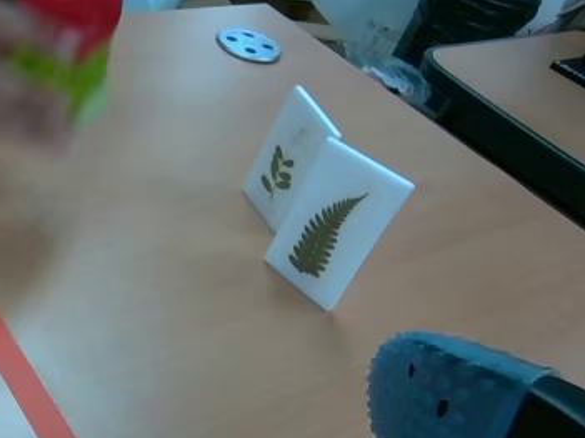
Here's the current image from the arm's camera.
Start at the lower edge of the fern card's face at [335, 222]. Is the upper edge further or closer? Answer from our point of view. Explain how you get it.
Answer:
Normal (right, down, forward): (-0.49, 0.23, -0.84)
Result: closer
